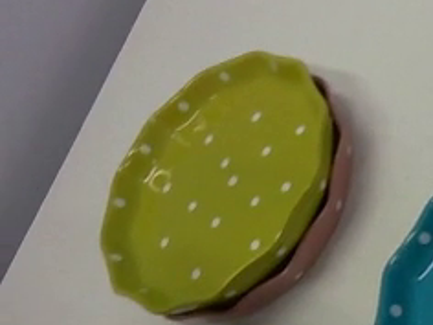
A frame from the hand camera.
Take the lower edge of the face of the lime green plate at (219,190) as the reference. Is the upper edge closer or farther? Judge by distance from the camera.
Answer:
farther
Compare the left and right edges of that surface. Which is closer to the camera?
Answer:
right
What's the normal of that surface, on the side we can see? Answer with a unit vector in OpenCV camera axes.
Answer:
x=-0.69, y=-0.48, z=-0.53
